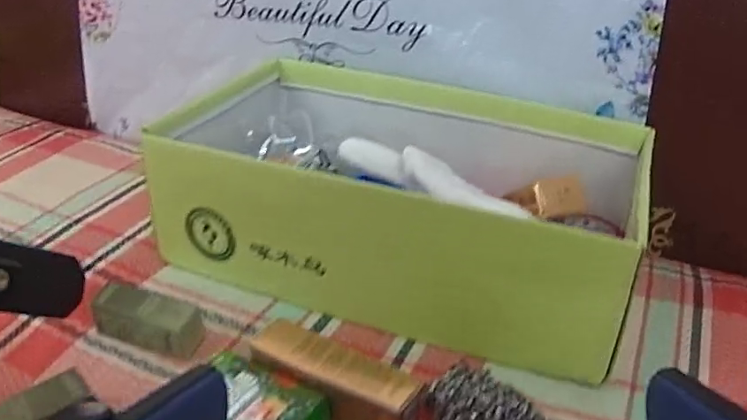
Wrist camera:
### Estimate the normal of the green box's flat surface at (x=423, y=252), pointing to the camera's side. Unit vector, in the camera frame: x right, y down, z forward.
[-0.39, 0.47, -0.79]

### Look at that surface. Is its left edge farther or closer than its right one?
Farther

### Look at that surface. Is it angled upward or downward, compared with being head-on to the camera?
Down

